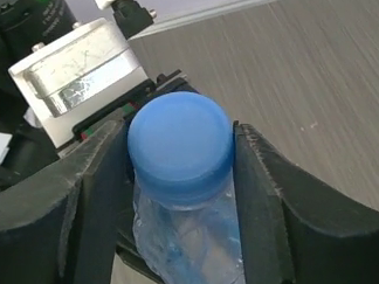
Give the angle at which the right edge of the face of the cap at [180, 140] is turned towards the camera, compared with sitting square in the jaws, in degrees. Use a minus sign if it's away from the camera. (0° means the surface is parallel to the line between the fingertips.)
7

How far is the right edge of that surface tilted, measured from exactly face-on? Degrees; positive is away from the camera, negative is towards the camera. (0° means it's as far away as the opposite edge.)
-8

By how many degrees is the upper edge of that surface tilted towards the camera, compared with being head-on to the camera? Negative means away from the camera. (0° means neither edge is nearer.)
-26

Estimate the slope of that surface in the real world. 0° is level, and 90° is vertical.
3°

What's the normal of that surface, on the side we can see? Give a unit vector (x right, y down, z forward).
(-0.11, -0.43, -0.90)

